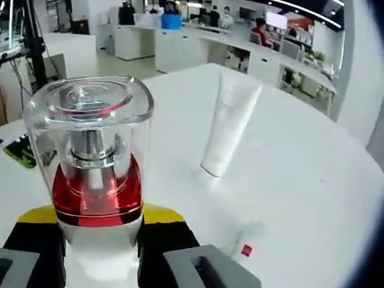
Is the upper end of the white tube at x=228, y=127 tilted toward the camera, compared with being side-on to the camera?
yes
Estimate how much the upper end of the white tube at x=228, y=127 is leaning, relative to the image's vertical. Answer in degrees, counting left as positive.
-17
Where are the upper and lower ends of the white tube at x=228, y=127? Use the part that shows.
x=239, y=77 and x=210, y=174
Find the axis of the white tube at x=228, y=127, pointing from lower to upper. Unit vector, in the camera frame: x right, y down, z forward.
[0.22, -0.82, -0.52]
